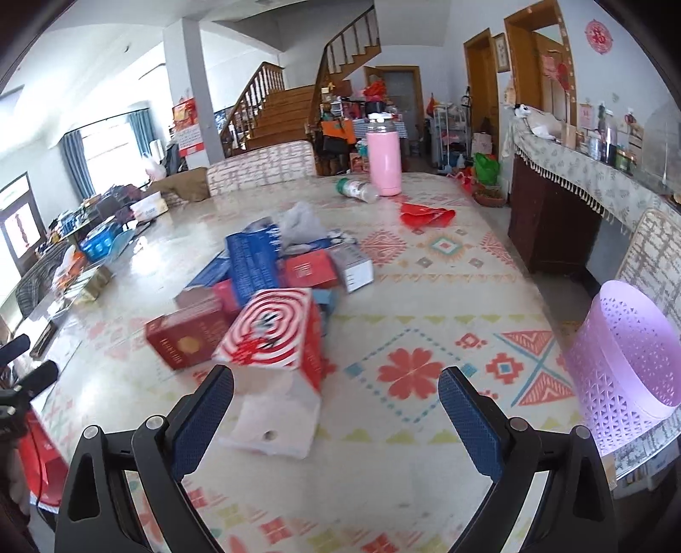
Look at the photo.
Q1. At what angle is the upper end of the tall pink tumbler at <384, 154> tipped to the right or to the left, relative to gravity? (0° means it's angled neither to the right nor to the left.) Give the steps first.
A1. Ends: upper <378, 113>; lower <389, 196>
Axis, lower to upper (right, down, forward): x=-0.17, y=-0.84, z=-0.52
Up: x=-0.13, y=-0.81, z=-0.57
Result: Left by 3°.

